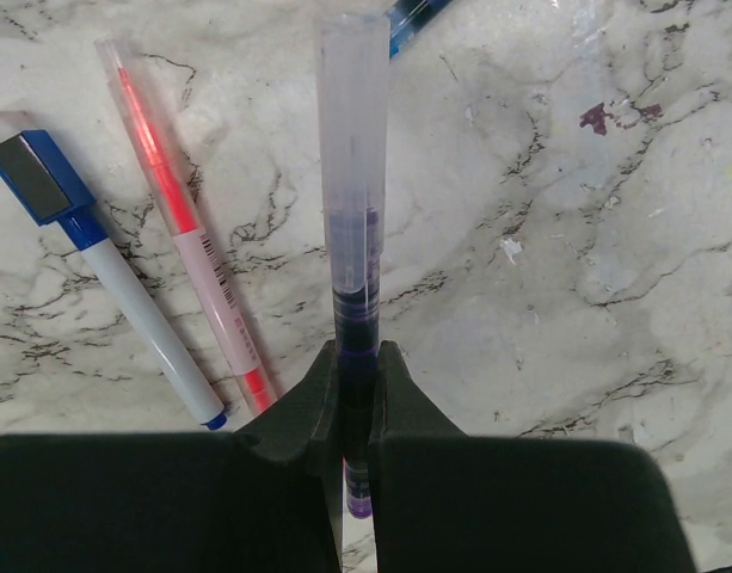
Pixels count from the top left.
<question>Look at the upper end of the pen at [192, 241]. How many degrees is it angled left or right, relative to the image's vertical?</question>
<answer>Left by 23 degrees.</answer>
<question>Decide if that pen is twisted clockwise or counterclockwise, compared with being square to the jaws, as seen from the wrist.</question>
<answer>Counterclockwise.</answer>
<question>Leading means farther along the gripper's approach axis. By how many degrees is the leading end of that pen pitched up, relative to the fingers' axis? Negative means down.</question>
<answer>59</answer>
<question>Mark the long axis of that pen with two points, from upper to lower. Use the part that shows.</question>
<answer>[107, 39] and [264, 409]</answer>
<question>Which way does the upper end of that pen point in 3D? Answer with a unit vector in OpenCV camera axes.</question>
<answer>x=-0.29, y=-0.91, z=-0.30</answer>
